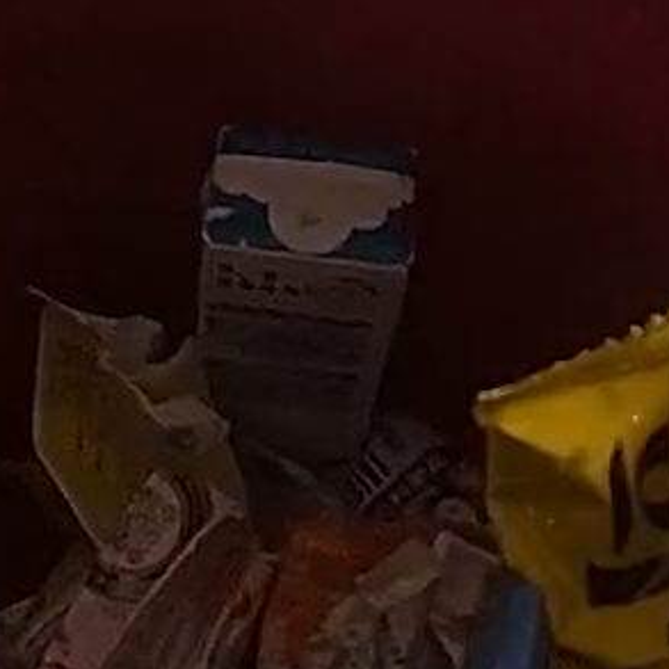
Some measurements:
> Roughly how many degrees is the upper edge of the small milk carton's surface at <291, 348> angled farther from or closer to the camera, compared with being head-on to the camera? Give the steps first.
Normal (right, down, forward): (-0.08, 0.83, -0.56)
Result: Closer by 57°.
